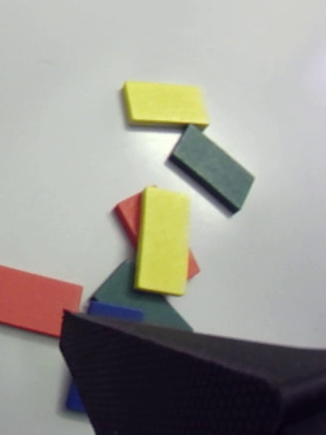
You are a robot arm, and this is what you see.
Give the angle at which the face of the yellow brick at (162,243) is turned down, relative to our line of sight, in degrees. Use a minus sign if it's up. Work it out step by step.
Normal (right, down, forward): (0.41, -0.27, -0.87)
Result: -14
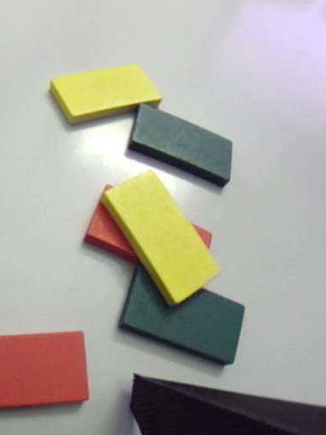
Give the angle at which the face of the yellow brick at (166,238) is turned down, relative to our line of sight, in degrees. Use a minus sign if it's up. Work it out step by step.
Normal (right, down, forward): (0.40, -0.40, -0.83)
Result: -22
